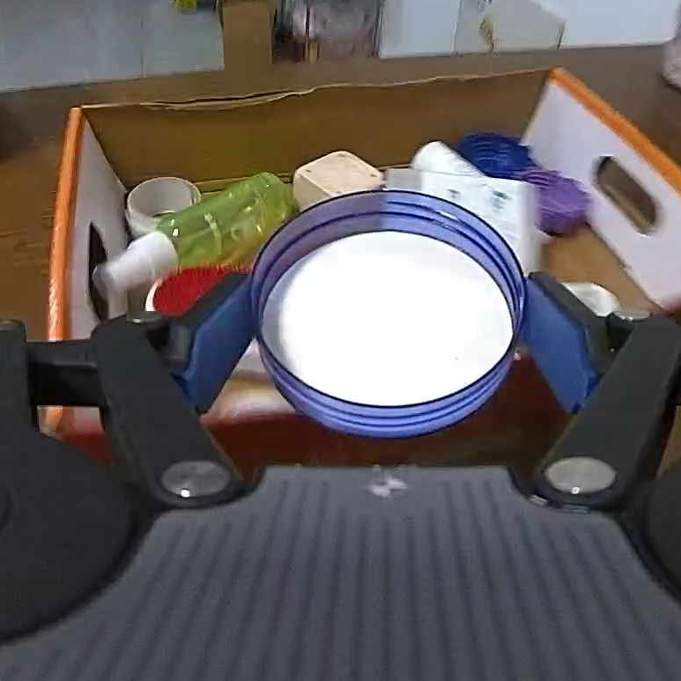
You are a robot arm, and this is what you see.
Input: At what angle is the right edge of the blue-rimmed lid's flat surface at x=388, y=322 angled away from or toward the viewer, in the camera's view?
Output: Toward by 2°
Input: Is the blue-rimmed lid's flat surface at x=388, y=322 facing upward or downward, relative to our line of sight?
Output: Up
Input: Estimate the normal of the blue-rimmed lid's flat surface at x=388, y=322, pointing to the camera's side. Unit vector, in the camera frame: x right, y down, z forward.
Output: [-0.08, -0.48, -0.87]
